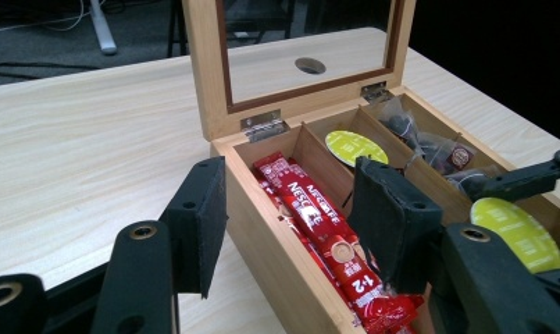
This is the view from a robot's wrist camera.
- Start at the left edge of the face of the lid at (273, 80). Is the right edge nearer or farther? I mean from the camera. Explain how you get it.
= Normal (right, down, forward): x=0.62, y=0.29, z=-0.73
Result: Farther.
